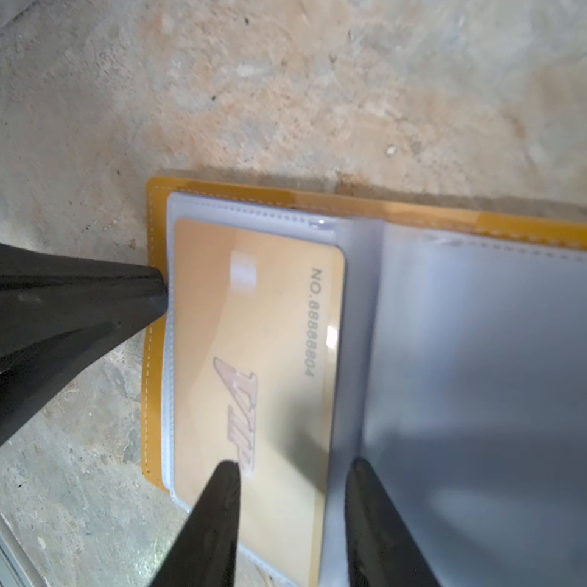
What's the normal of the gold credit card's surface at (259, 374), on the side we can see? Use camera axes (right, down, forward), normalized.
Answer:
x=-0.54, y=0.20, z=-0.82
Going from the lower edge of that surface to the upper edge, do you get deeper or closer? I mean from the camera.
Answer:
closer
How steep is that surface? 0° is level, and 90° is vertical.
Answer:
1°
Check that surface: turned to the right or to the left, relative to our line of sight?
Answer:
to the left
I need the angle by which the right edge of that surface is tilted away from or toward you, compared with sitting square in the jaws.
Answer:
34° toward me
